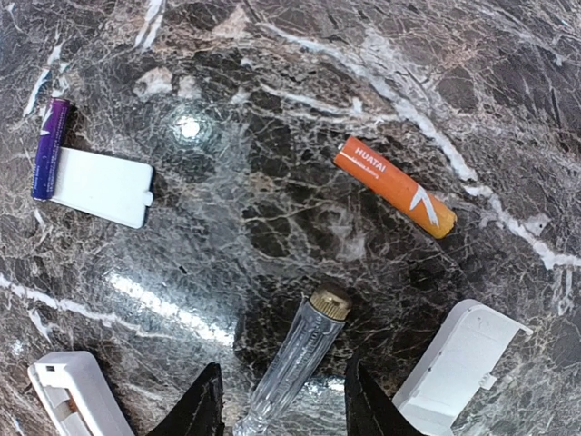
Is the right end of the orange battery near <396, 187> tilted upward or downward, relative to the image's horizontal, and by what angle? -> downward by 37°
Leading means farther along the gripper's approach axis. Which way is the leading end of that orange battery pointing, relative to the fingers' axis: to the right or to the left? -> to the left
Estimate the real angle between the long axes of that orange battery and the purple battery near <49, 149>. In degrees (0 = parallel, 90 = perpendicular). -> 69°
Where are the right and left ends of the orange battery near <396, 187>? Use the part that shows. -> <450, 231> and <340, 147>
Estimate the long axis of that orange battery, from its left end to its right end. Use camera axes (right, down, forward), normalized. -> [0.82, 0.58, -0.03]
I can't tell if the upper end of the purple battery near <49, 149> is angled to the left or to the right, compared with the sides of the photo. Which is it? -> to the right
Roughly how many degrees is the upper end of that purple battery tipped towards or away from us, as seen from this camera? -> towards us by 4°
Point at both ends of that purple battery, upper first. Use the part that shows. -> <60, 98> and <42, 200>
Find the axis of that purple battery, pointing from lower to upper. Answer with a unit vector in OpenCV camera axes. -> [0.24, -0.96, -0.12]
